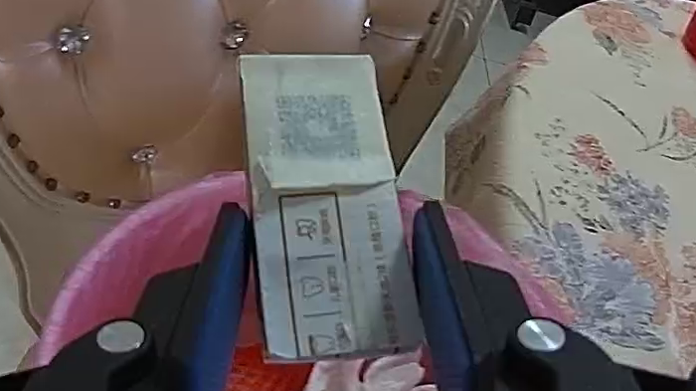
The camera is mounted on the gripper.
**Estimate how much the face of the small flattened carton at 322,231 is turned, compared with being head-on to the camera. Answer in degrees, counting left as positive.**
-7

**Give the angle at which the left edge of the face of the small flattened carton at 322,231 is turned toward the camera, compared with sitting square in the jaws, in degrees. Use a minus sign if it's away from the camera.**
6

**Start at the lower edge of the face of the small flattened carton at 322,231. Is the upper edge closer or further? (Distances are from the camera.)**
Further.

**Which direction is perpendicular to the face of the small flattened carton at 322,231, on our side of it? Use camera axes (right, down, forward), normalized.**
(0.15, -0.38, -0.91)

